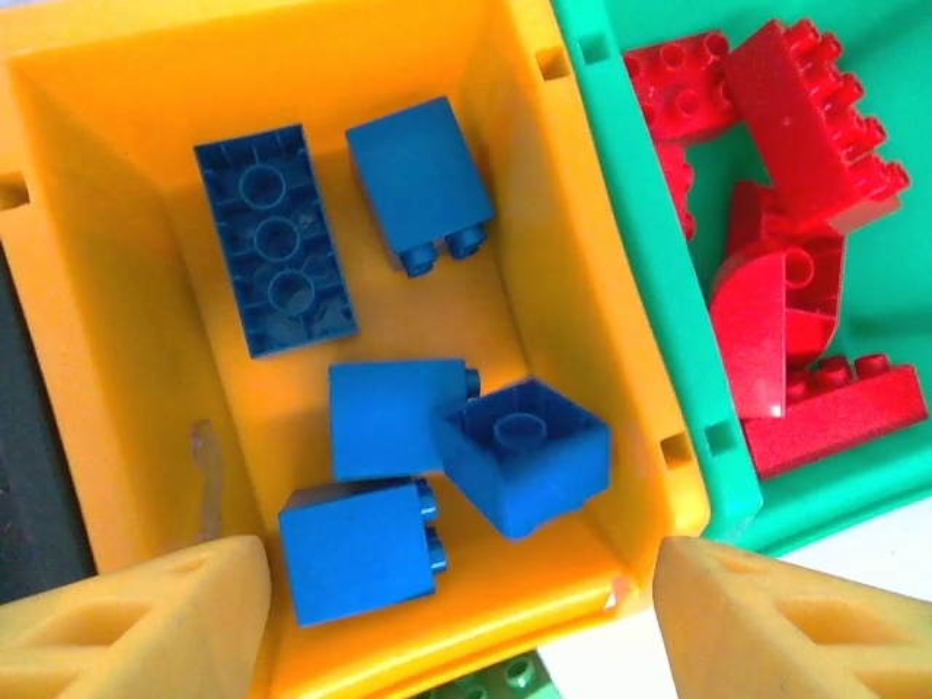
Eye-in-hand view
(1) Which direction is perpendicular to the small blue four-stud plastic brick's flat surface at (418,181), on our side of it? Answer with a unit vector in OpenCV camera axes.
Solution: [0.14, 0.02, -0.99]
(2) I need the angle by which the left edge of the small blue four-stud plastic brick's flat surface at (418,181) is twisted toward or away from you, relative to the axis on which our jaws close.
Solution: 7 degrees toward me
